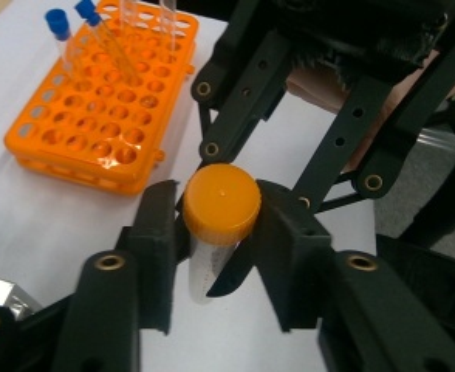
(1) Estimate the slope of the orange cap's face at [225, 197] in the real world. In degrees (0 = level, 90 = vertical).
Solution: 3°.
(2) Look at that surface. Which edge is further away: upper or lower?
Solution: The upper edge.
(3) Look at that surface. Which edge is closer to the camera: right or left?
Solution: The left edge.
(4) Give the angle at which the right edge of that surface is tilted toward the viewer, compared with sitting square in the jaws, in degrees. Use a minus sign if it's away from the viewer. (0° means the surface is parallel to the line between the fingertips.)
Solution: -3
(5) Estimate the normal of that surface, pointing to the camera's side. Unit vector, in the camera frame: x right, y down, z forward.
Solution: [0.16, -0.49, -0.85]
